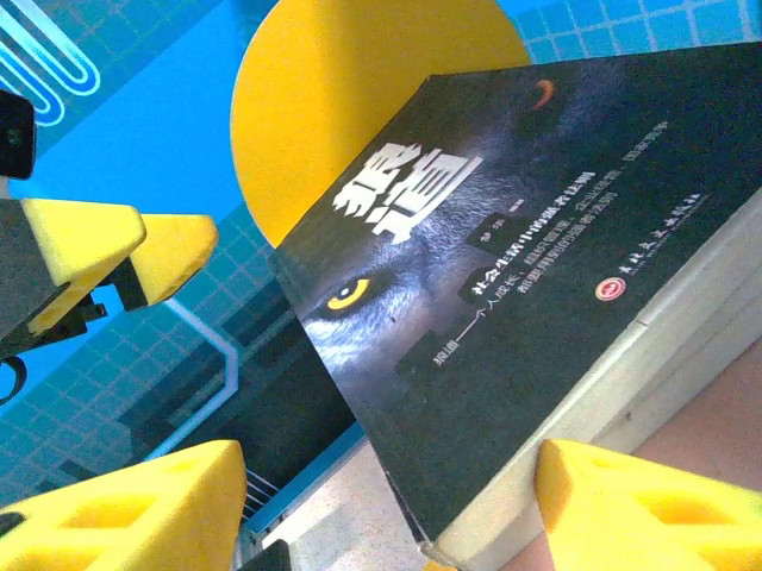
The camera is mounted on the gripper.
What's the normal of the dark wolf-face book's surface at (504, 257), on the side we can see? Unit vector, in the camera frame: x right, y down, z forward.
(-0.59, -0.60, -0.54)
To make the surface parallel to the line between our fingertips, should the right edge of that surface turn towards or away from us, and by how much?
turn it away from us by 35°
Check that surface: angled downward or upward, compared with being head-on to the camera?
upward
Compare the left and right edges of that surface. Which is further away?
the left edge
